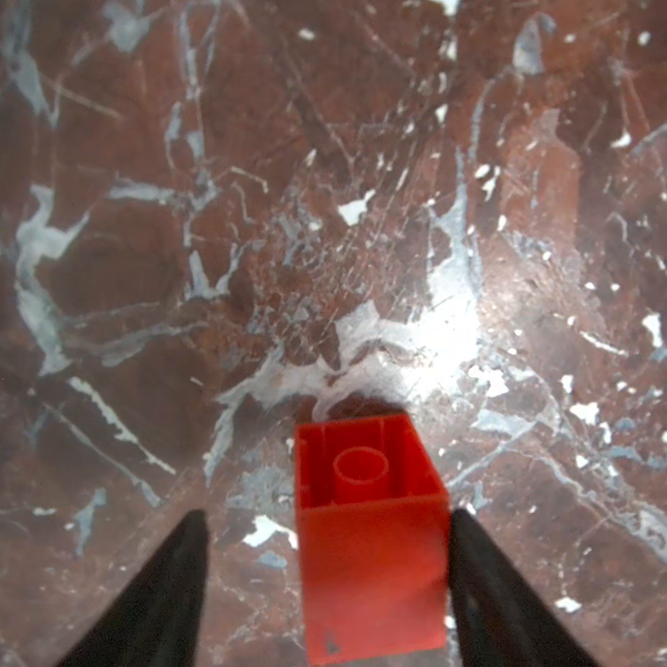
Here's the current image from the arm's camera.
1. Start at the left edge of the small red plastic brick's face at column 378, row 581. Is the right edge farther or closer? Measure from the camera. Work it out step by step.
Normal (right, down, forward): x=0.10, y=0.32, z=-0.94
Result: Farther
